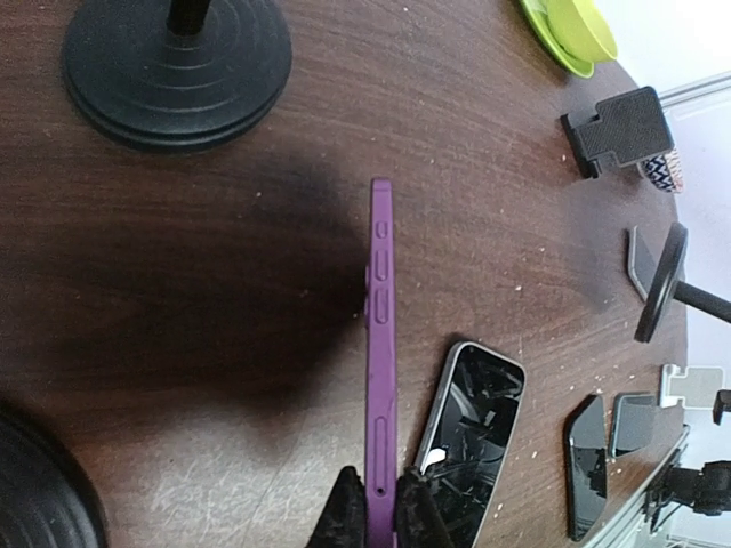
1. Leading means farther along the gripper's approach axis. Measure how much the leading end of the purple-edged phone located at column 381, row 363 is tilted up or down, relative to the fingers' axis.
34 degrees up.
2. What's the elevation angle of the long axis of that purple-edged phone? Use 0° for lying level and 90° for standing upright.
22 degrees.
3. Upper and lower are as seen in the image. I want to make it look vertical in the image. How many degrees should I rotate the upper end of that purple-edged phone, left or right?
0 degrees.
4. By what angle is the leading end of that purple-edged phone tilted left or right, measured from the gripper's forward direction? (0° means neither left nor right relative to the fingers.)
0 degrees.
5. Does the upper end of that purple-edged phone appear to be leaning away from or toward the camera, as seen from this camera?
Away.
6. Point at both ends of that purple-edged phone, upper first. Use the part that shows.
column 381, row 179 and column 380, row 547
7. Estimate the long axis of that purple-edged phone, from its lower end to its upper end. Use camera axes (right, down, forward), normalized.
(0.02, -0.83, 0.56)
